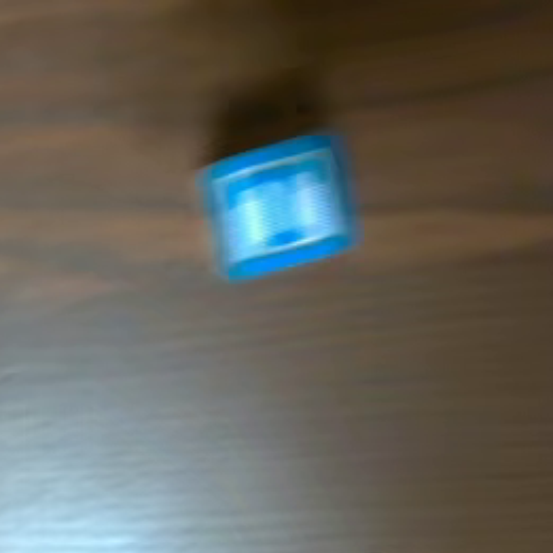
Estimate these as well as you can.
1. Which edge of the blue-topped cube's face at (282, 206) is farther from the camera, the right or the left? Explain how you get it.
Normal (right, down, forward): x=0.17, y=0.13, z=-0.98
Result: Right
